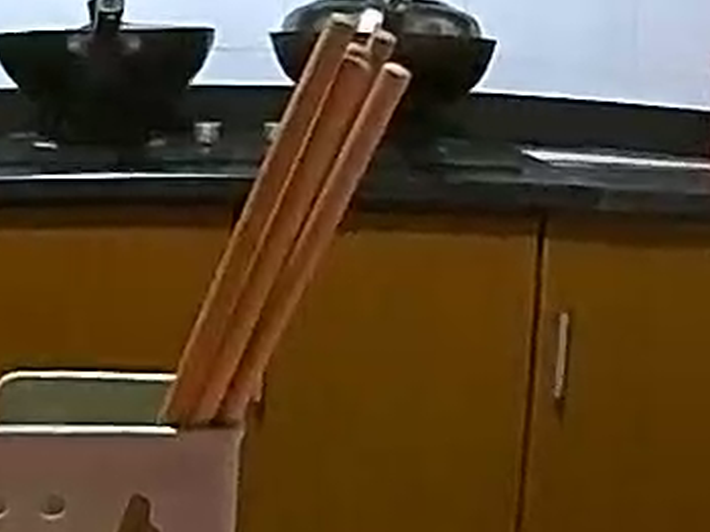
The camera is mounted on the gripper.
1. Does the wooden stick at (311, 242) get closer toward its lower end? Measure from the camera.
No.
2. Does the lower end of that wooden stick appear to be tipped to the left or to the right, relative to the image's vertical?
Left.
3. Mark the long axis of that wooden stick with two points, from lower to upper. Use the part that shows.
(226, 424) and (397, 61)
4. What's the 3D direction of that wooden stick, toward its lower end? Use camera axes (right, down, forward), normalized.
[-0.40, 0.81, 0.42]
